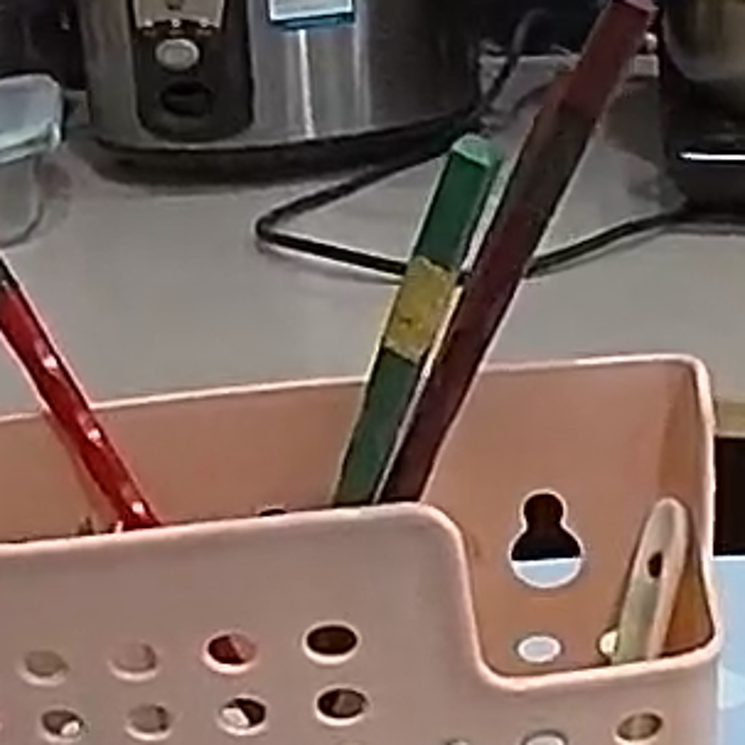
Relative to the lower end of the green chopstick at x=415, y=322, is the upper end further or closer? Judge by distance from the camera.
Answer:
Closer
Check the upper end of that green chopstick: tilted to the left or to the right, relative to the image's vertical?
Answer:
Right
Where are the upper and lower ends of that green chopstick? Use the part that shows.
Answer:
x=484, y=136 and x=349, y=510
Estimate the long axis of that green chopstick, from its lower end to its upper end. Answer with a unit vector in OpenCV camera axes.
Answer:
(0.24, -0.74, -0.62)
